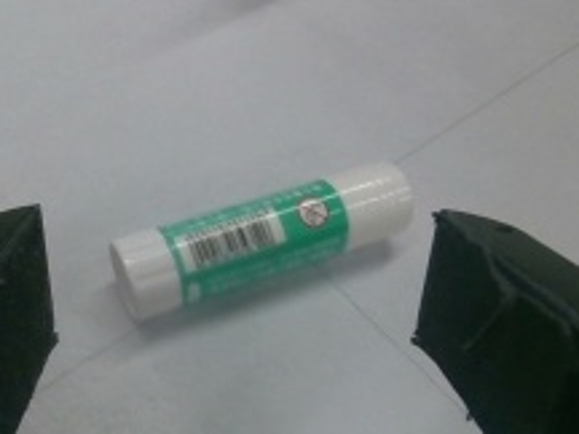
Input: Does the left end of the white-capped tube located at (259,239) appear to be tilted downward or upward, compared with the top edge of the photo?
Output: Downward.
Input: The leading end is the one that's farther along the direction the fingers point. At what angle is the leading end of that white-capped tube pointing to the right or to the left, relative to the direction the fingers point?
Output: 70° to the right.
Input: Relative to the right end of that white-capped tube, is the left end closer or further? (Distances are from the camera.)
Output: Closer.
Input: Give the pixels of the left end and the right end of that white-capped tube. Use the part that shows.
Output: (117,286) and (410,190)
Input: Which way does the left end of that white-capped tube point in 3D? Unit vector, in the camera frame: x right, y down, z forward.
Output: [-0.86, 0.27, -0.42]
